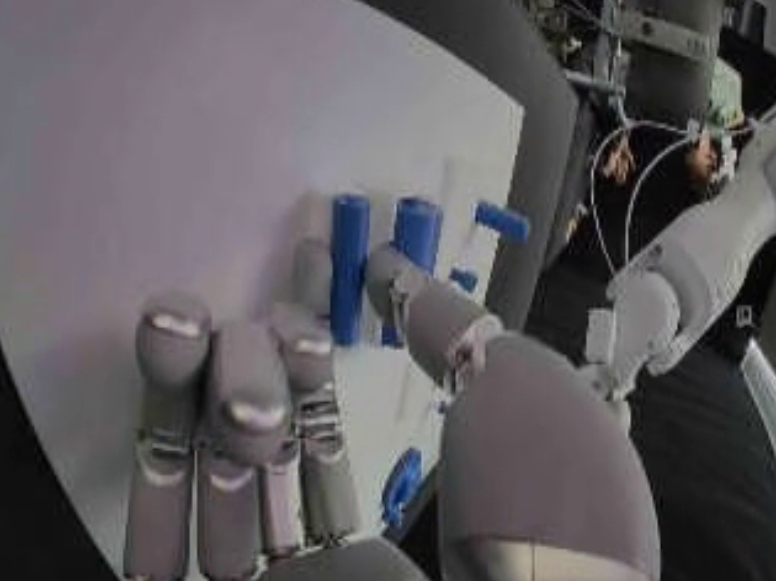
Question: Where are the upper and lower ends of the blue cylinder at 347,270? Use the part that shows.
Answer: 351,194 and 343,345

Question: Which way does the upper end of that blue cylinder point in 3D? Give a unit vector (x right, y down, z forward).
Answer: x=0.12, y=-0.91, z=-0.41

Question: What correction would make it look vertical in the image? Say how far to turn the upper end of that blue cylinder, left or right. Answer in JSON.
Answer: {"turn": "left", "degrees": 3}

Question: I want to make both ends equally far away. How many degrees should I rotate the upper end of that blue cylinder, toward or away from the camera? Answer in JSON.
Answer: {"turn": "away", "degrees": 23}

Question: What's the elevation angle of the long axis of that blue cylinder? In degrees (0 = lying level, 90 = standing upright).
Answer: 0°

